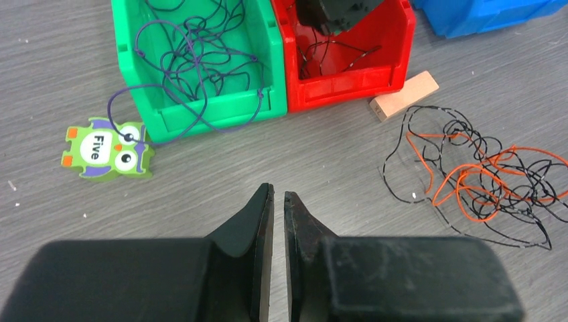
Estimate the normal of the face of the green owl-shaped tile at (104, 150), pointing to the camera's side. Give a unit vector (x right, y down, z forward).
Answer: (0.12, -0.25, -0.96)
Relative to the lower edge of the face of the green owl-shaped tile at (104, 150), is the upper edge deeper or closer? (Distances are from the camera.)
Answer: Deeper.
